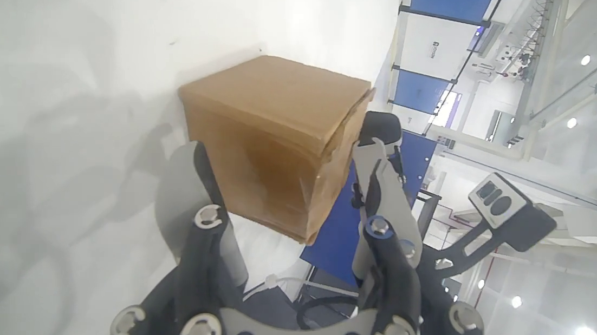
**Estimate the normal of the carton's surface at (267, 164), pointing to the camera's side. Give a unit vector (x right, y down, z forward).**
x=-0.44, y=0.54, z=-0.72

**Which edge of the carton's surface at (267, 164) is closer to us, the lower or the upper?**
upper

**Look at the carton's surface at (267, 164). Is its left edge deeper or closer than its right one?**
deeper

